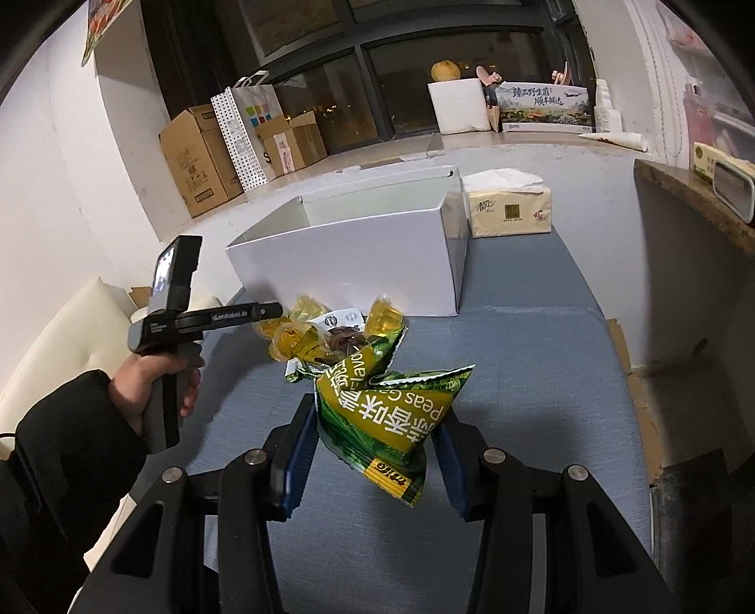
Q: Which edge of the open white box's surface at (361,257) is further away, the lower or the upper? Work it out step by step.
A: Normal (right, down, forward): [-0.30, 0.63, -0.71]
Result: lower
